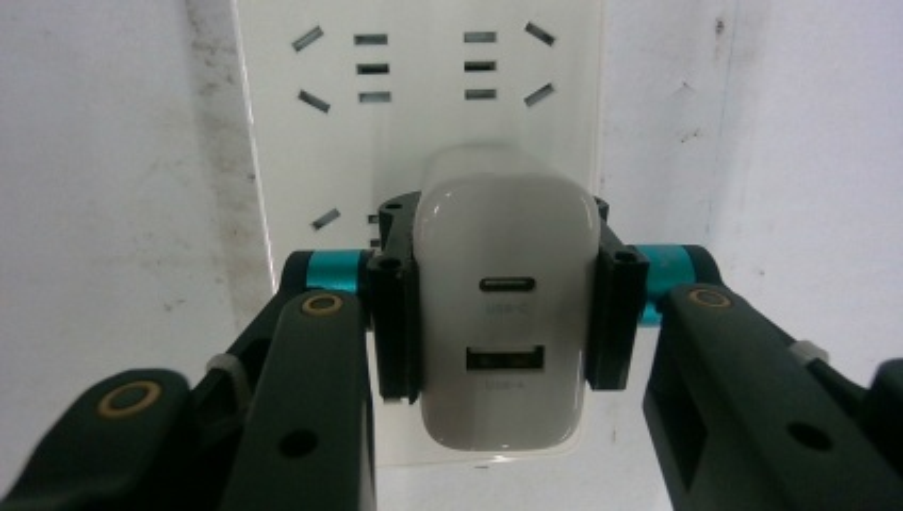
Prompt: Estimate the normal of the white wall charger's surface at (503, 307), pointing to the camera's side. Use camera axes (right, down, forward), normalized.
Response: [0.01, 0.28, -0.96]

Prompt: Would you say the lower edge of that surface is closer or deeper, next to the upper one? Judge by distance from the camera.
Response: Deeper

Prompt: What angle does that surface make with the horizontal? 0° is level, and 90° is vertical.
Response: 3°

